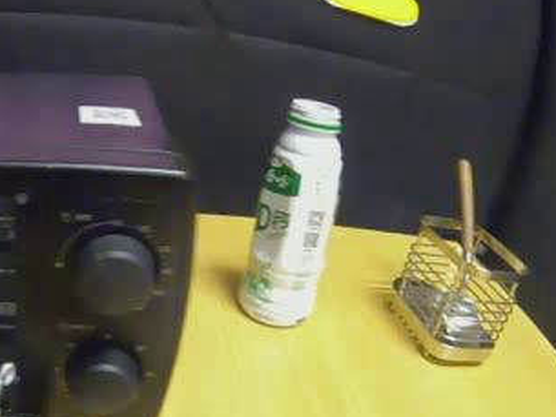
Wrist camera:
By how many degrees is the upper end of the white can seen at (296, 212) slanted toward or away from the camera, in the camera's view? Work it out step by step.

Ends: upper (314, 100); lower (269, 323)
Axis, lower to upper (right, down, forward): (0.18, -0.94, -0.27)
Result: toward by 17 deg

